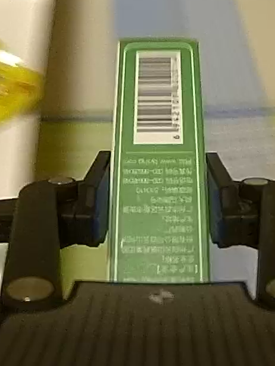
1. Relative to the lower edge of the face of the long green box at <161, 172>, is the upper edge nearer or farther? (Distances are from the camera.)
Farther
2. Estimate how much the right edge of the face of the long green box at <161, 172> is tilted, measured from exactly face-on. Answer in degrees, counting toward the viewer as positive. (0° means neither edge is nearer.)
5
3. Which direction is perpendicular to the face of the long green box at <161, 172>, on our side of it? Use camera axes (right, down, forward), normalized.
[-0.13, -0.35, -0.93]
